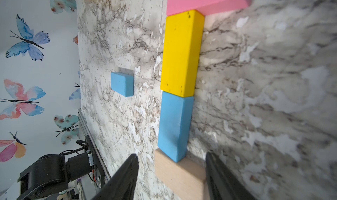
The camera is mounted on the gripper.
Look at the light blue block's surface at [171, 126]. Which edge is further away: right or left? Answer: the left edge
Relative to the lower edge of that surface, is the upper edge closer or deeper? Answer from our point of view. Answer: closer
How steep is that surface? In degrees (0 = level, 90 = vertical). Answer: 1°
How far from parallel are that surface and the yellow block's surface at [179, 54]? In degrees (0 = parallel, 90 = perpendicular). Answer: 0°
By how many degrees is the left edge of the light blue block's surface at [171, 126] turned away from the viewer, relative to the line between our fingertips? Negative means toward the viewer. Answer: 44
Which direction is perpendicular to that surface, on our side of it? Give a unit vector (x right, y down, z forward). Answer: x=-0.70, y=0.12, z=-0.70
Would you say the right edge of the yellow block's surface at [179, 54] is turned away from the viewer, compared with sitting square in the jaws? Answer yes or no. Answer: no
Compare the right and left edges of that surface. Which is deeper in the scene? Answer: the left edge
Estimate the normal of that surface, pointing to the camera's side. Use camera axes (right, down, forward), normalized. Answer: x=-0.70, y=0.12, z=-0.70
